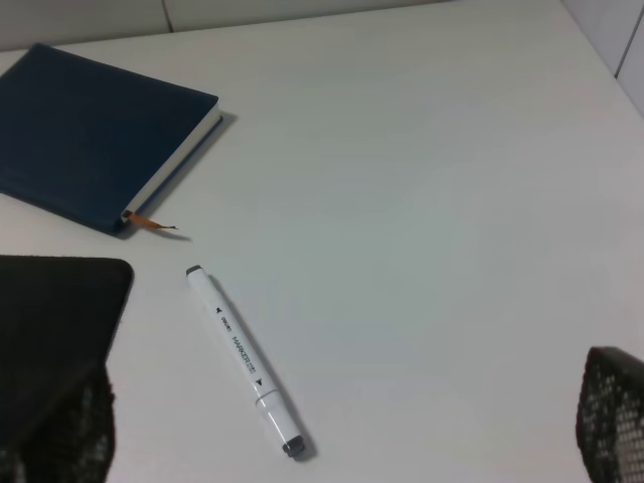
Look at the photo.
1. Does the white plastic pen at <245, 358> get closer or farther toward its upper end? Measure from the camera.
Farther
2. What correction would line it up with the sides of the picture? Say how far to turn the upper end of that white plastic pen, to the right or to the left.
Turn it right by 29°
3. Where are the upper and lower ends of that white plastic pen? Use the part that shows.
<193, 266> and <299, 454>
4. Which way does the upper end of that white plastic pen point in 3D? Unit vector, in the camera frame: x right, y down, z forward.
x=-0.51, y=-0.67, z=0.54
